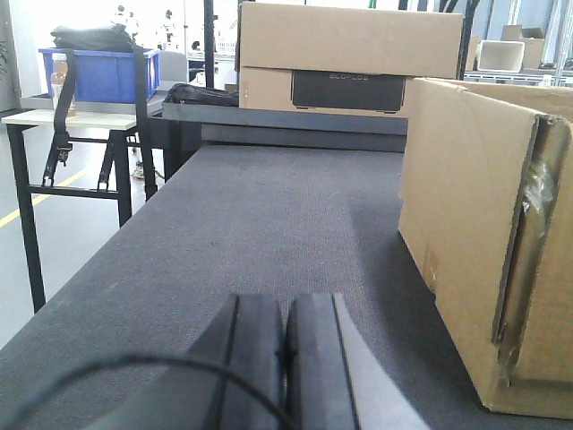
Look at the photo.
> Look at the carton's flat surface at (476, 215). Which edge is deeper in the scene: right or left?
Left
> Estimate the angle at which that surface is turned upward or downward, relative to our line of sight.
0 degrees
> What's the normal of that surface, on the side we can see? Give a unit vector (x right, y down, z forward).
[-1.00, -0.01, 0.05]
